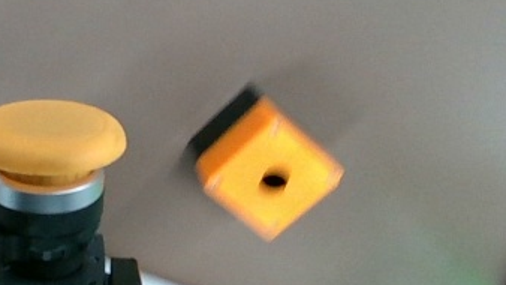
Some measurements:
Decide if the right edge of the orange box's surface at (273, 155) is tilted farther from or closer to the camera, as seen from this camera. farther
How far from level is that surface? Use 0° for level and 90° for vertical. 1 degree
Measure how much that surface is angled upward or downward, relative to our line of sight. down by 32 degrees
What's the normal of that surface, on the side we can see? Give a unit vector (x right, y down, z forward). [0.28, 0.49, -0.82]
